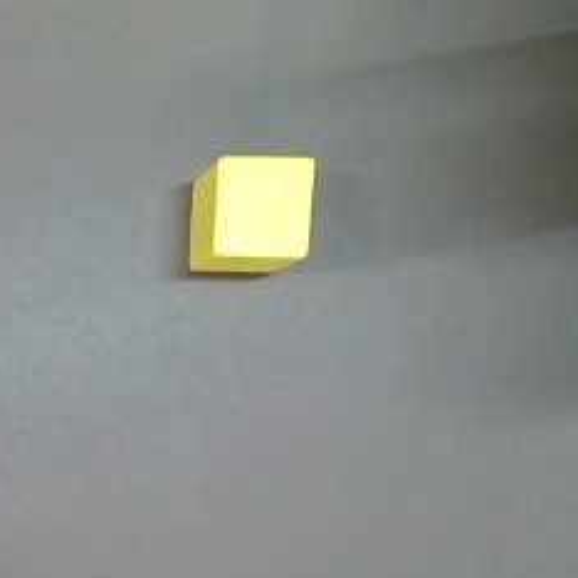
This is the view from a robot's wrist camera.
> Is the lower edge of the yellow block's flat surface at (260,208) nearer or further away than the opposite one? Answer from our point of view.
Nearer.
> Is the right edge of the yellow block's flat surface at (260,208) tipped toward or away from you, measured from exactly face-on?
Away.
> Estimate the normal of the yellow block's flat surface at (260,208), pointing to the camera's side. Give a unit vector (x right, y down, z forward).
(0.31, -0.10, -0.95)
